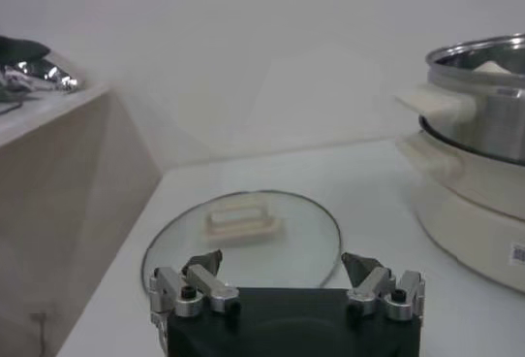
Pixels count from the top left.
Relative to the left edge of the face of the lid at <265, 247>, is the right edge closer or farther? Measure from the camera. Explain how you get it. Normal (right, down, forward): (-0.14, -0.86, -0.50)
Result: closer
